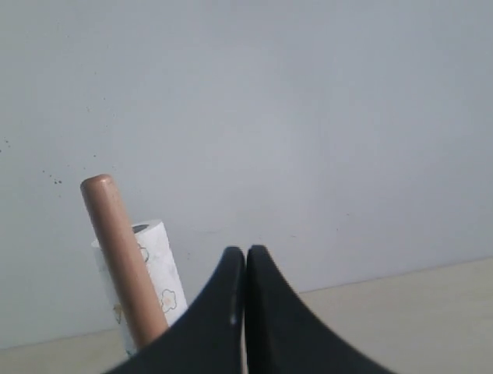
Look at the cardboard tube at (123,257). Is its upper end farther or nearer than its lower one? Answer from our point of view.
Nearer.
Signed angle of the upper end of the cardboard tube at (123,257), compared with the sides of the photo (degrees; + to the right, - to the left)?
-20
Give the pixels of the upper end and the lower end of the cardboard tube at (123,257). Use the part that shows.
(93,177) and (154,341)
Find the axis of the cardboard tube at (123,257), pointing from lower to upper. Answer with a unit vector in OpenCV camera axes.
[-0.33, -0.94, -0.10]
